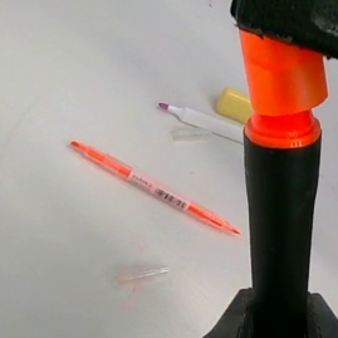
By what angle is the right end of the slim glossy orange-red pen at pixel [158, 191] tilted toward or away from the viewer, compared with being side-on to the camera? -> 2 degrees away from the viewer
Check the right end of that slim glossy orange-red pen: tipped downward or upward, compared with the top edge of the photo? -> downward
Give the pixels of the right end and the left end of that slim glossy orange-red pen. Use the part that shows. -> [238, 235] and [70, 142]
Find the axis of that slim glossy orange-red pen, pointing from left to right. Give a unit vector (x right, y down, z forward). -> x=0.87, y=0.49, z=0.03
